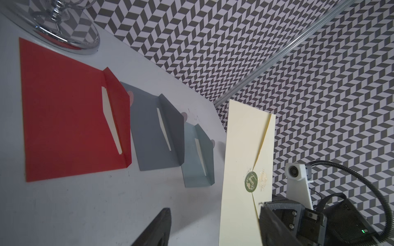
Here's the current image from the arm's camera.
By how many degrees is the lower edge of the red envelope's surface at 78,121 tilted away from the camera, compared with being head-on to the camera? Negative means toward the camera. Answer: -34
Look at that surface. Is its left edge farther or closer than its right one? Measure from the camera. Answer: closer
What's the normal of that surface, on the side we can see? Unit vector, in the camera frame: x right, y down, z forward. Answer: [0.73, -0.52, -0.43]
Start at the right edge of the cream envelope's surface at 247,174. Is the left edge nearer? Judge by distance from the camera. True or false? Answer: true
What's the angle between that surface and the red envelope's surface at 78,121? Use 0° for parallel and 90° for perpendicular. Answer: 44 degrees
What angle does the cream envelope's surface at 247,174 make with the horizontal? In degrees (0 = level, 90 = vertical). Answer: 44 degrees
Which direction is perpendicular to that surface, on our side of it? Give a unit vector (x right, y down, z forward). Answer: [0.37, -0.10, -0.92]
